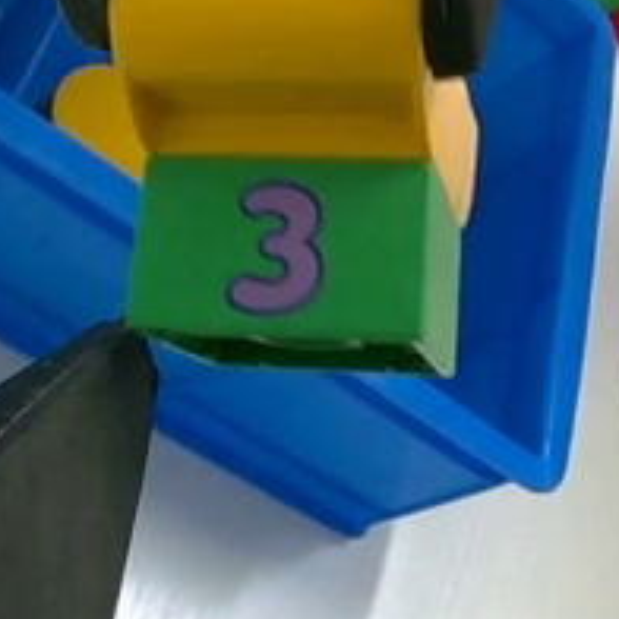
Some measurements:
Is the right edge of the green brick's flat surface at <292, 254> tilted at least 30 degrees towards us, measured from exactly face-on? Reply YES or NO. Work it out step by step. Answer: Normal (right, down, forward): (-0.22, -0.15, -0.96)
Result: NO
